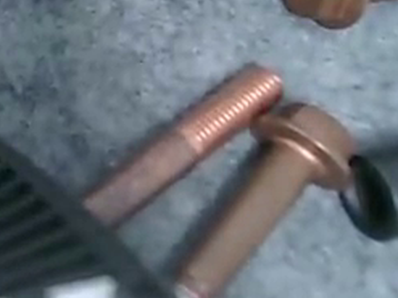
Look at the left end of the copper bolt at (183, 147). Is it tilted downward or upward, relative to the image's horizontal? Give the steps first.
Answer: Ends: left (94, 217); right (277, 74)
Result: Downward.
